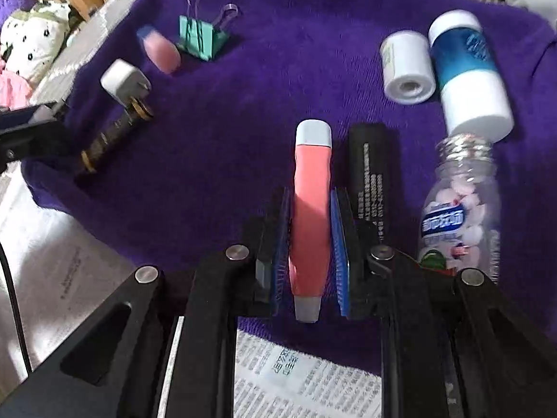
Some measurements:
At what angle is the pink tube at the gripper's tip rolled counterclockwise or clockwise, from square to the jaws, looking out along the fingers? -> CW by 3 degrees
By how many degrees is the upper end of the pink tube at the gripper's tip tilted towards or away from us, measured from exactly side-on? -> away by 8 degrees
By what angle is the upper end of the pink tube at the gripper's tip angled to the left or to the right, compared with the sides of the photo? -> right by 2 degrees
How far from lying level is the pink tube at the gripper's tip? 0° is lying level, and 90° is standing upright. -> 3 degrees
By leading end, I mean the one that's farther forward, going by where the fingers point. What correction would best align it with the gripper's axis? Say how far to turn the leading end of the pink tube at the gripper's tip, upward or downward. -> turn it down by 49 degrees
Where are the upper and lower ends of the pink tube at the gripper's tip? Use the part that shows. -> column 315, row 120 and column 307, row 322
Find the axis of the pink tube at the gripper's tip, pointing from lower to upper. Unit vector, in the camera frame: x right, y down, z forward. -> x=0.07, y=-0.98, z=0.16
